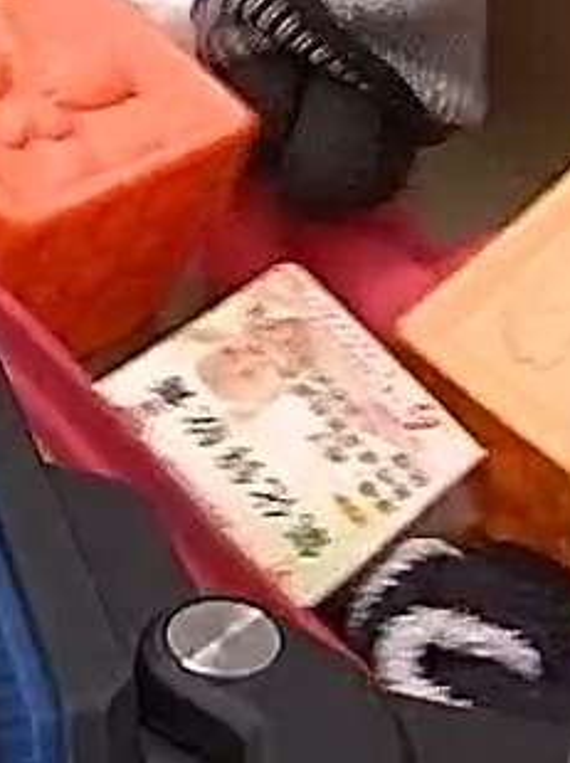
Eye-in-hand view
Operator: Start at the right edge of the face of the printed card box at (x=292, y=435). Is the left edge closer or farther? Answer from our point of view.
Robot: Closer.
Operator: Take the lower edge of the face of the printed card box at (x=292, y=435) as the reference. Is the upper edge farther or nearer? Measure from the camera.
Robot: Farther.
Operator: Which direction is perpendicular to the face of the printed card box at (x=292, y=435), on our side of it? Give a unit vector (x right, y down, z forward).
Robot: [0.38, -0.58, -0.72]
